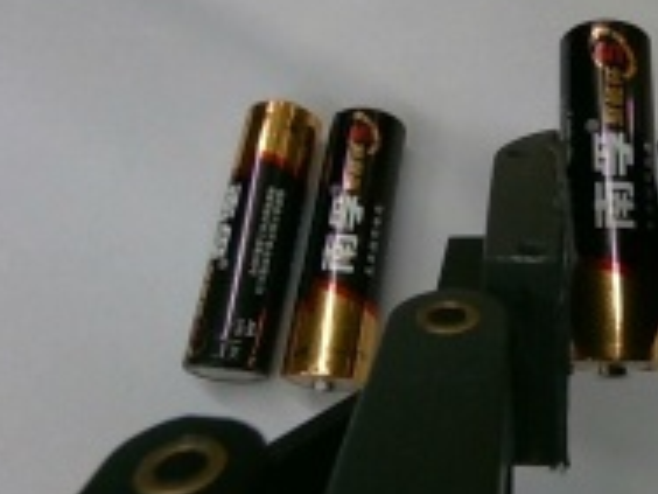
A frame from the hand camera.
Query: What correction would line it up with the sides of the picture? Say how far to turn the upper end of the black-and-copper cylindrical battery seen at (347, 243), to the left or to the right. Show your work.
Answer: Ends: upper (365, 108); lower (328, 385)
Result: Turn it 8° left
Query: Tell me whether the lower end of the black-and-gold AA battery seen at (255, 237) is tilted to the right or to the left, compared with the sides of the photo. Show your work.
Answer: Ends: lower (224, 380); upper (286, 102)
Result: Left
